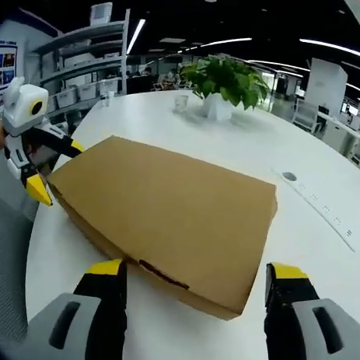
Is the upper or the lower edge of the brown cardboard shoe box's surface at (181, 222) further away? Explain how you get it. Normal (right, down, forward): x=-0.02, y=-0.80, z=-0.60
Result: Upper
